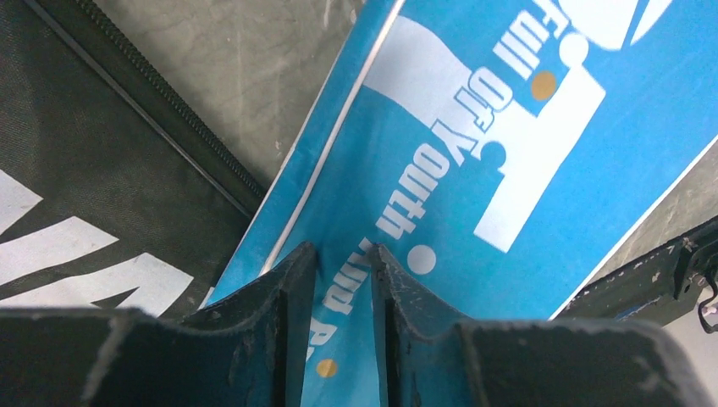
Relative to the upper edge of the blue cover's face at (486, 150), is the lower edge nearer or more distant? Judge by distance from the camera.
more distant
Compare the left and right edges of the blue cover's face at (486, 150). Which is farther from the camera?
the right edge
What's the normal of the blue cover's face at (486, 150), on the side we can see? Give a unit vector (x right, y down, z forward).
(0.22, 0.27, -0.94)
